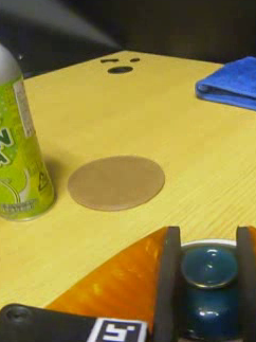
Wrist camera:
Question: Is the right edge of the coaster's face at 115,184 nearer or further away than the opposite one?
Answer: Nearer

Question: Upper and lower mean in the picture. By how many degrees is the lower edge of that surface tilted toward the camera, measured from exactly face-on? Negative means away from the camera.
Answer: 51

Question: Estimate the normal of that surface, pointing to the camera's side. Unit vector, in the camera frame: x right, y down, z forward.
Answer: x=-0.16, y=-0.80, z=-0.58

